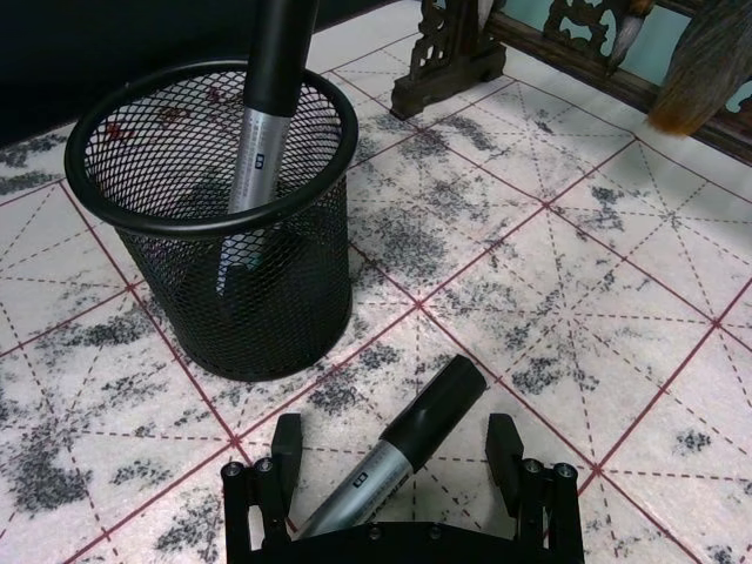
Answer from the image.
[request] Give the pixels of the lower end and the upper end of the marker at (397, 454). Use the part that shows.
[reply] (307, 549) and (478, 368)
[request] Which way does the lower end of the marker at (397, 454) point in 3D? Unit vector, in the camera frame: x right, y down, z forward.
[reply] x=-0.71, y=0.59, z=-0.39
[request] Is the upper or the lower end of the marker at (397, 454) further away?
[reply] Upper.
